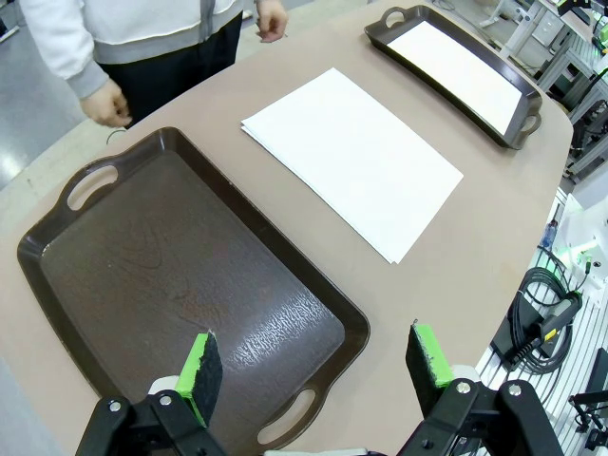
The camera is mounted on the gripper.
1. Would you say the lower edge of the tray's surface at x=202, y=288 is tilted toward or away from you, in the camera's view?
Toward me.
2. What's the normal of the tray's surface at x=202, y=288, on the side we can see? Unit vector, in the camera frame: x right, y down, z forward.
[0.16, -0.38, -0.91]
